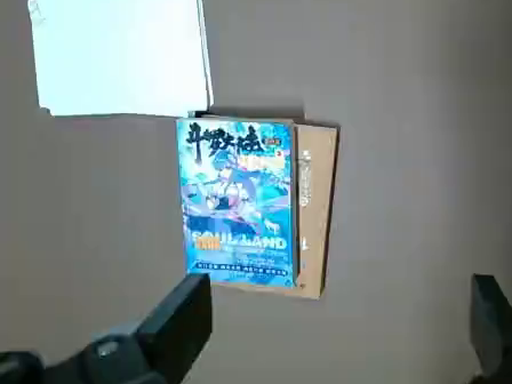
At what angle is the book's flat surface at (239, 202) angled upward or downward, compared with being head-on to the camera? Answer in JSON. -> {"direction": "down", "degrees": 21}
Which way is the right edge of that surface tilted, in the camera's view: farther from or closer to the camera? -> Closer
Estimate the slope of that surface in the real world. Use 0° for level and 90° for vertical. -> 5 degrees
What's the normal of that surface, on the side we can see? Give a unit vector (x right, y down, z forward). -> x=-0.37, y=0.30, z=-0.88
